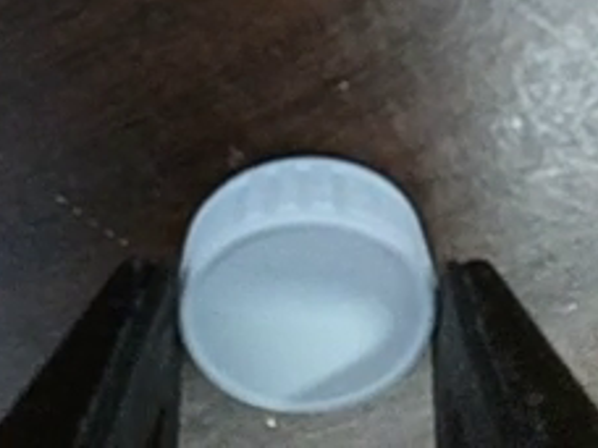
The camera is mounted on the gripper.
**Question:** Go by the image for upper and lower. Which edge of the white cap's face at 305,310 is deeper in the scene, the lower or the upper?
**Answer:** the lower edge

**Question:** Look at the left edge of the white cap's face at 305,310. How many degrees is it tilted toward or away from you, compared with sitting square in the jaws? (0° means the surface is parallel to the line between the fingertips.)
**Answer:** away from me by 2 degrees

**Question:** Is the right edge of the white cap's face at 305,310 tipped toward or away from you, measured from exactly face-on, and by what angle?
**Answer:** toward me by 2 degrees

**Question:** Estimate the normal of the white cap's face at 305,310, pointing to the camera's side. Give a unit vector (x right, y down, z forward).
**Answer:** x=-0.04, y=0.41, z=-0.91

